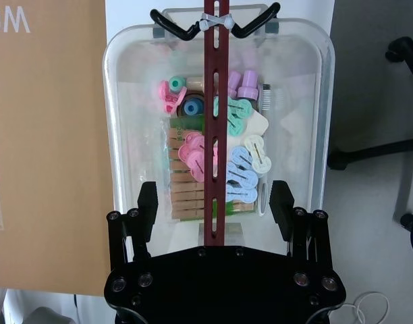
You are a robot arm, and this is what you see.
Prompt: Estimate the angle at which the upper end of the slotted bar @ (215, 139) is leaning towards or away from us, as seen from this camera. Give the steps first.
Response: Ends: upper (217, 26); lower (213, 245)
Axis, lower to upper (right, down, forward): [0.01, -0.95, -0.32]
Result: 16° towards

